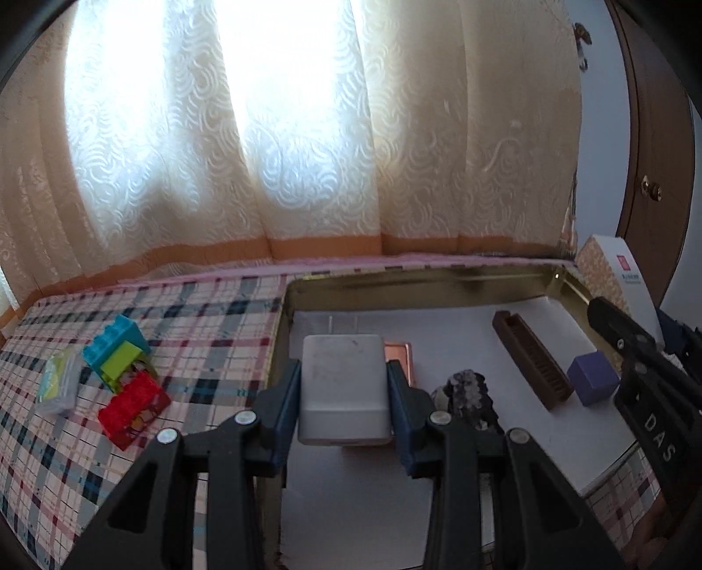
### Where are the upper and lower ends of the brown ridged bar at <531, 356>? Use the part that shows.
<497, 310> and <561, 404>

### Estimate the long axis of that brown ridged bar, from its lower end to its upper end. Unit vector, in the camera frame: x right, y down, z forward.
[-0.12, -0.54, 0.83]

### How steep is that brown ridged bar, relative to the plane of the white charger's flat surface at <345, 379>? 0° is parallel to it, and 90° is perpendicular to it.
10 degrees

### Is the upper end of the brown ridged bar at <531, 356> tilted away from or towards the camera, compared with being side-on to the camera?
Away

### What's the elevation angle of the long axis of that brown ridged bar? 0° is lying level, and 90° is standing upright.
0 degrees

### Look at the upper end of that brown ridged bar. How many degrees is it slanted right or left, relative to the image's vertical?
34 degrees left

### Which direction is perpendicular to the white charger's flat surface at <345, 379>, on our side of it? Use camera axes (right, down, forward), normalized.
[-0.01, -0.72, -0.69]

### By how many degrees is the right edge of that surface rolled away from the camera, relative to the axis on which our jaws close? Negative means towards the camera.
-3

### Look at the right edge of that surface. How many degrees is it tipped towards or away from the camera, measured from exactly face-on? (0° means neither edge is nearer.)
2 degrees towards

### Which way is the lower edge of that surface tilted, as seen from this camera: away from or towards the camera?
Towards

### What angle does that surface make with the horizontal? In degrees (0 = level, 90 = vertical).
11 degrees

